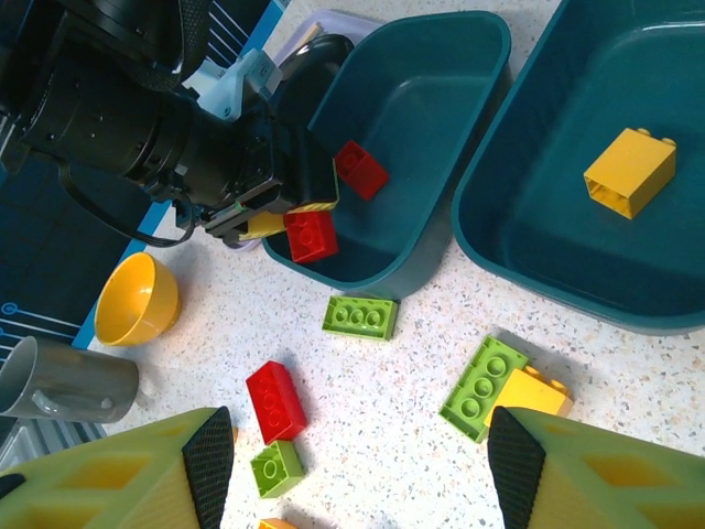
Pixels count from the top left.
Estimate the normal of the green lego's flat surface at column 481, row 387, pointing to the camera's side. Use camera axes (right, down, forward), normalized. x=-0.58, y=-0.38, z=-0.72
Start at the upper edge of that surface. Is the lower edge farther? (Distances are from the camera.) Nope.
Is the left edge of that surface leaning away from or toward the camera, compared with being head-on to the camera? Away from the camera.
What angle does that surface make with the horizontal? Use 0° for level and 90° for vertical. 3 degrees.
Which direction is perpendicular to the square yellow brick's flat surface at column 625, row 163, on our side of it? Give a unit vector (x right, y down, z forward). x=-0.55, y=-0.36, z=-0.75
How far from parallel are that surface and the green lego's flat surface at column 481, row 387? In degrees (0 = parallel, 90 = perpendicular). 3 degrees.
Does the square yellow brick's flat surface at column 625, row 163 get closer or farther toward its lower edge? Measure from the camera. Closer.
